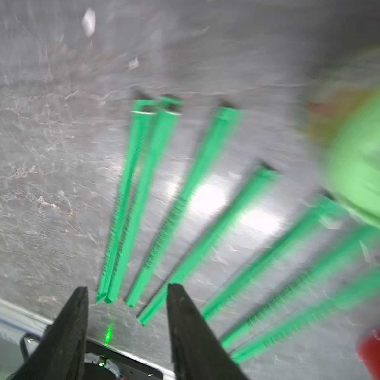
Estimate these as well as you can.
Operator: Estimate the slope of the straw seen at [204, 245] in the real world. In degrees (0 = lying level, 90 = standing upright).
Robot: 0 degrees
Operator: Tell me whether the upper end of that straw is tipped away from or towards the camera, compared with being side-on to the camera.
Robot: towards the camera
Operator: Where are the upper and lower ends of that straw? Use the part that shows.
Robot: [270, 168] and [139, 322]
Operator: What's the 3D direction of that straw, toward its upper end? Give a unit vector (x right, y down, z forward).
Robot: [0.49, -0.73, -0.48]
